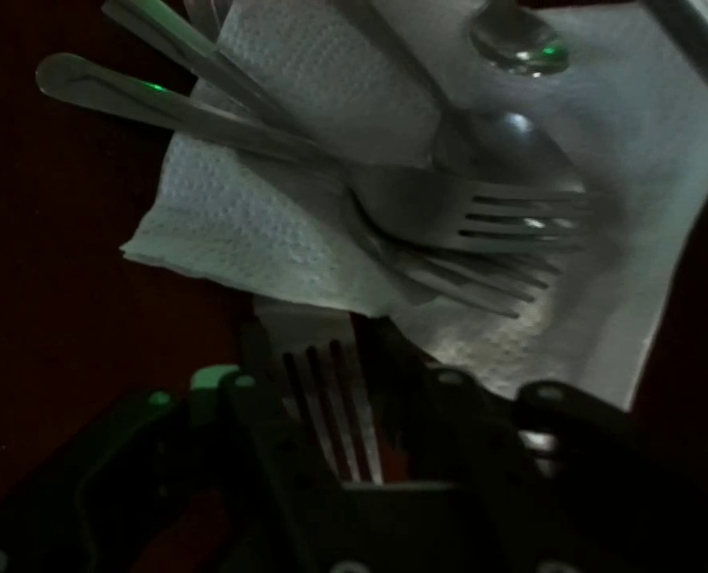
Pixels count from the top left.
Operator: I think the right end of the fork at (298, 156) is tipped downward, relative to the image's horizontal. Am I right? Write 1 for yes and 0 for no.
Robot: 1
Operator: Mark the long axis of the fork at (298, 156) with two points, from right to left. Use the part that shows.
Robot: (574, 256) and (39, 61)
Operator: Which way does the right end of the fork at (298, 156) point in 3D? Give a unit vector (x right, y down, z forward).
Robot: (0.92, 0.40, -0.04)
